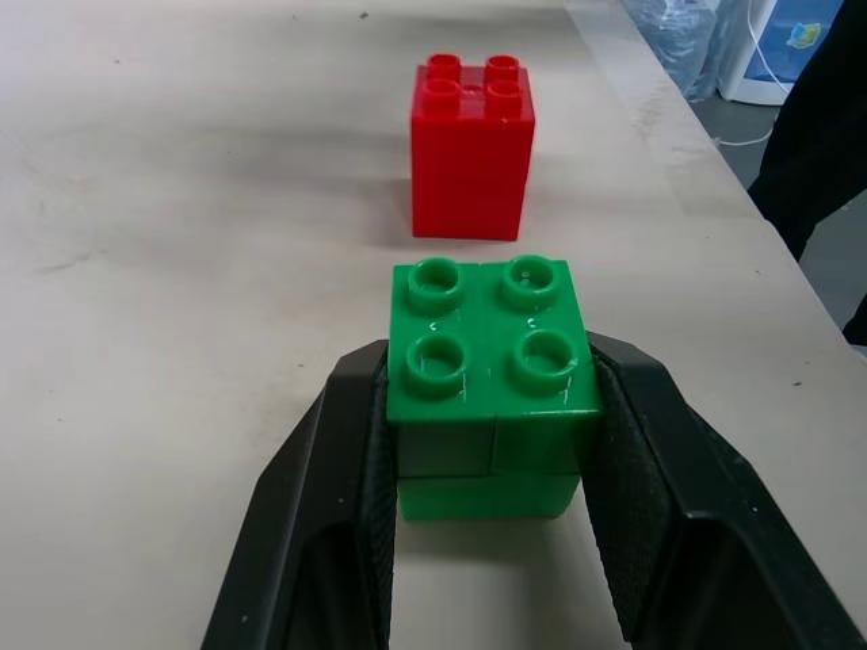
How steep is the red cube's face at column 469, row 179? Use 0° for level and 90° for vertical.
87 degrees
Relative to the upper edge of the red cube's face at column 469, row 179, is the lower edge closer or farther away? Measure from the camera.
farther away
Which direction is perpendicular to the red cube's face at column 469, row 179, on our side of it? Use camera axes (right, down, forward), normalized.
x=-0.01, y=0.71, z=-0.70
